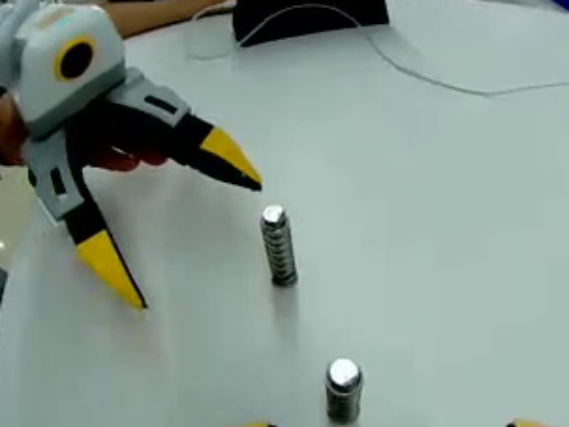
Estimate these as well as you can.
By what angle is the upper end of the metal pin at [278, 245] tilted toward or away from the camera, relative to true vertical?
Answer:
Away by 3 degrees
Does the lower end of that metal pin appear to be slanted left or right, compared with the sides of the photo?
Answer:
Right
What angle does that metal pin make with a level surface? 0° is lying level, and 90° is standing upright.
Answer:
87 degrees
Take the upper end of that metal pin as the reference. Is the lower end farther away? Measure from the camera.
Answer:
Yes
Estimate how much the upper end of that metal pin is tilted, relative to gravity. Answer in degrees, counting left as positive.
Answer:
1
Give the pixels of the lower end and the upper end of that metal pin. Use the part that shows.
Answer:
[286, 285] and [271, 205]
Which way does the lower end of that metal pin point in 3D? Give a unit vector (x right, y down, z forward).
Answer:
x=0.11, y=0.72, z=0.69
